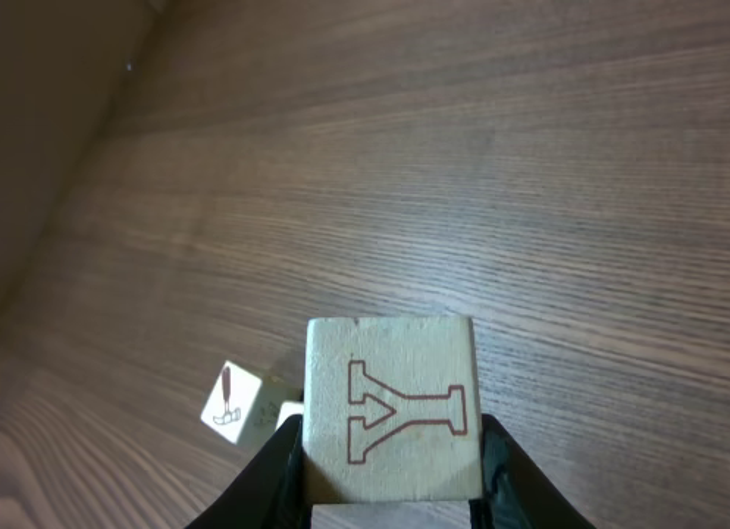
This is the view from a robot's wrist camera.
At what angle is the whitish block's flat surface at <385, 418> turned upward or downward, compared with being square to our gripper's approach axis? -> up by 44°
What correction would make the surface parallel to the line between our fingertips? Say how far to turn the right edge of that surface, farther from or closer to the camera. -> turn it closer to the camera by 2°
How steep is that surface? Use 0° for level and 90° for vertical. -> 32°
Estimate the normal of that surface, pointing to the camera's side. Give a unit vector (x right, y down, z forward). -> [-0.02, -0.33, -0.94]
